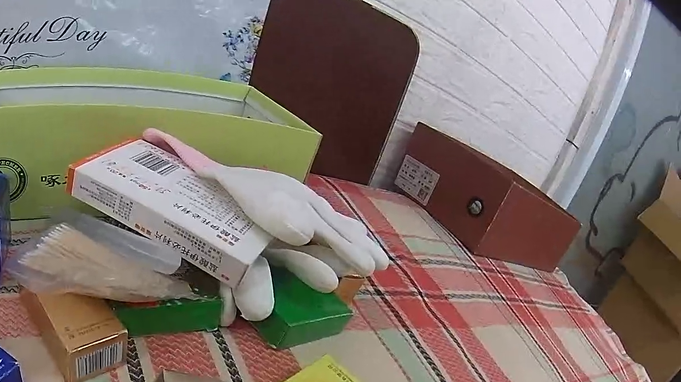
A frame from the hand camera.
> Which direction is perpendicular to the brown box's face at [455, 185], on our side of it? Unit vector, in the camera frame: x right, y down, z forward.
(-0.77, -0.10, -0.63)
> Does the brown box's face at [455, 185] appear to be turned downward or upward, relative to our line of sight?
Up
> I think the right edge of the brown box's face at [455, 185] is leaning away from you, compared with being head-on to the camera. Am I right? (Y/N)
N
